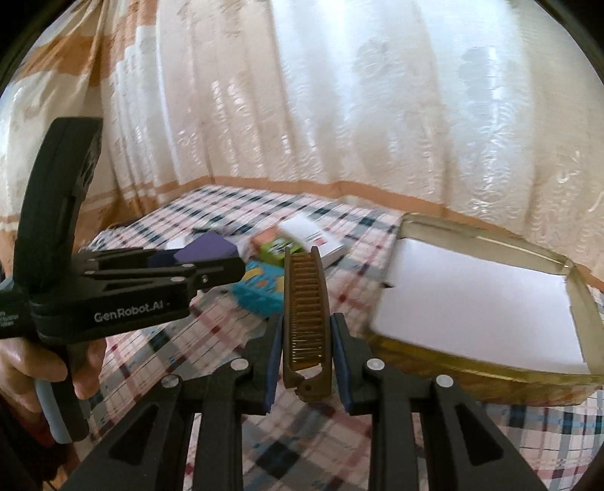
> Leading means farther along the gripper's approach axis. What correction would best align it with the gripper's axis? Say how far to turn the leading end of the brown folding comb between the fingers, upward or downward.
turn it 33 degrees downward
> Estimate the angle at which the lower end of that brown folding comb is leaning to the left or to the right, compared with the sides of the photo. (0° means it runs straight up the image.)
1 degree to the right
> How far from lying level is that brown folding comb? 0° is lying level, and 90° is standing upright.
11 degrees
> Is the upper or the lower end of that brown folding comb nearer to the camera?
the lower end
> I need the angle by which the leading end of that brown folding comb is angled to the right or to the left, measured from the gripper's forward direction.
1 degree to the left
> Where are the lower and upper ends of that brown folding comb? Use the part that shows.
(307, 402) and (305, 247)
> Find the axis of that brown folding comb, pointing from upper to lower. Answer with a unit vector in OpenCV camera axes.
[0.00, 0.70, -0.71]
